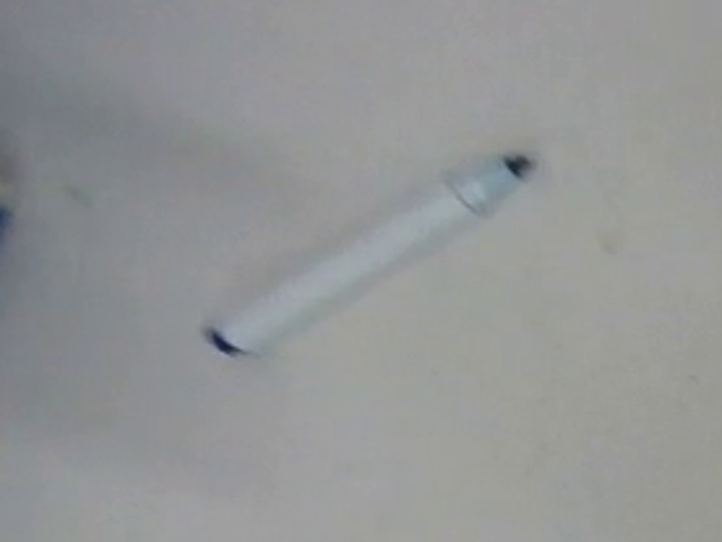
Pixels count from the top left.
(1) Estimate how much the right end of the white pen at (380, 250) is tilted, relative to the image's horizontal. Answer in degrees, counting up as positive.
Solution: 31
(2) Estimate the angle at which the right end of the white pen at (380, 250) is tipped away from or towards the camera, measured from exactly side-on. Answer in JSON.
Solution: {"direction": "towards", "degrees": 35}
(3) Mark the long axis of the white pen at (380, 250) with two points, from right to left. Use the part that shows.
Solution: (529, 158) and (218, 348)
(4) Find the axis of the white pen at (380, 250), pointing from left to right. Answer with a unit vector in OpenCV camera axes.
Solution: (0.65, -0.48, -0.58)
